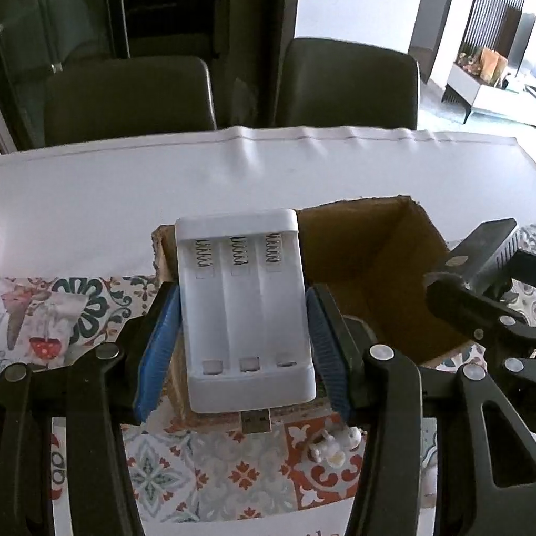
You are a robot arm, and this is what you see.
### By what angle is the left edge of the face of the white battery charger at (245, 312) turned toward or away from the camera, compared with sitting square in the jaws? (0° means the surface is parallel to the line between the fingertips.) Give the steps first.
Normal (right, down, forward): x=0.14, y=-0.15, z=-0.98
Line between the fingertips: x=1.00, y=0.00, z=0.09
Result: toward by 3 deg

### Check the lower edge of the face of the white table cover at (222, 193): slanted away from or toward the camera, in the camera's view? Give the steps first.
Normal (right, down, forward): x=0.09, y=-0.52, z=-0.85
Result: toward

